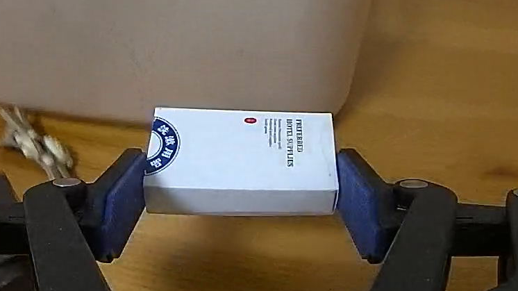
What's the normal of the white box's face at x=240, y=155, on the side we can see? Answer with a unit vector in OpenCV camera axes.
[0.05, -0.57, -0.82]
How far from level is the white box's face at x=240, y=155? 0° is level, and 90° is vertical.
6 deg
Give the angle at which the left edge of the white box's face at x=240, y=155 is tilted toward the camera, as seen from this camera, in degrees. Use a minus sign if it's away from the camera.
1
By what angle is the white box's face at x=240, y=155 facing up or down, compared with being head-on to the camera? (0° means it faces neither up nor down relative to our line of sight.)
Up by 33 deg
